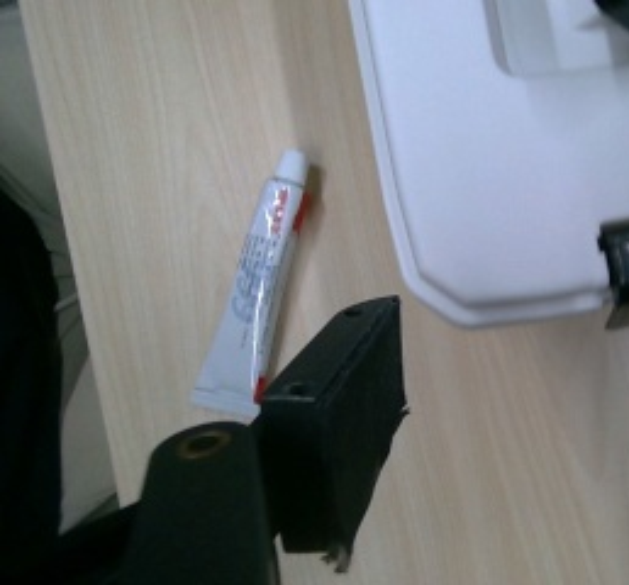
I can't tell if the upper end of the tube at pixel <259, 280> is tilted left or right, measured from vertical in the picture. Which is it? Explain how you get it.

Ends: upper <297, 150>; lower <220, 417>
Result: Right.

